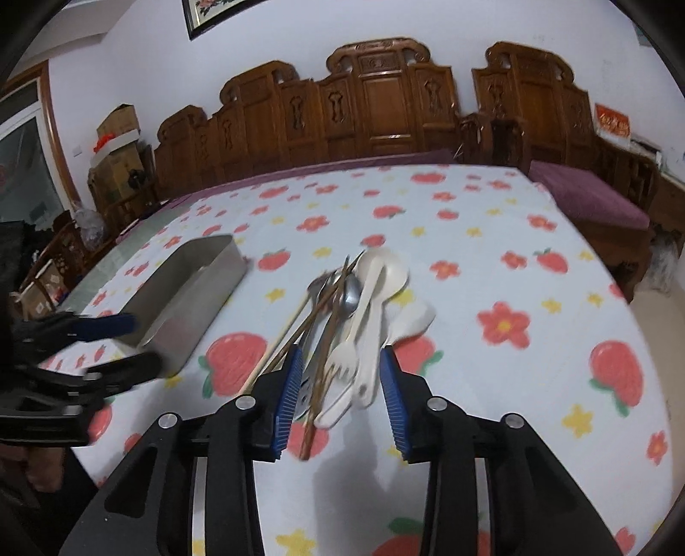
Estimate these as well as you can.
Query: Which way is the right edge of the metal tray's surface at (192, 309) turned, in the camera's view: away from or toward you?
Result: Away
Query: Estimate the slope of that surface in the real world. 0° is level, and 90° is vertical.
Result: 90°
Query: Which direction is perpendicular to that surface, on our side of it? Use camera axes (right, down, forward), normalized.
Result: x=0.96, y=0.01, z=-0.29
